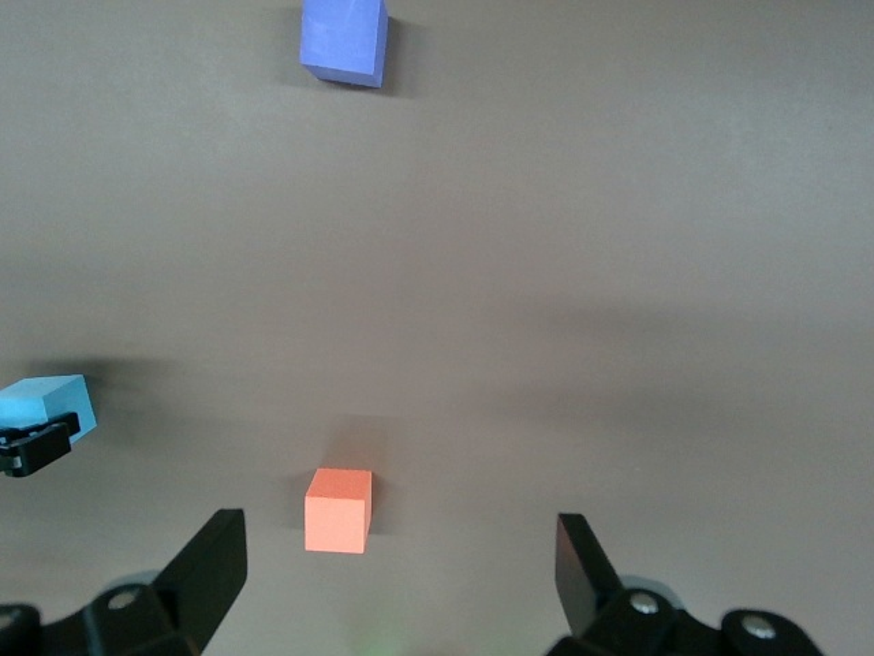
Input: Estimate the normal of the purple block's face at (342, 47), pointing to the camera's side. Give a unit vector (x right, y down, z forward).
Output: x=0.01, y=0.25, z=-0.97
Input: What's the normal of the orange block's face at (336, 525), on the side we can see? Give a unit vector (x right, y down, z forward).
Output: x=0.00, y=0.23, z=-0.97
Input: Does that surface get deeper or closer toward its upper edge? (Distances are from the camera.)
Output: closer
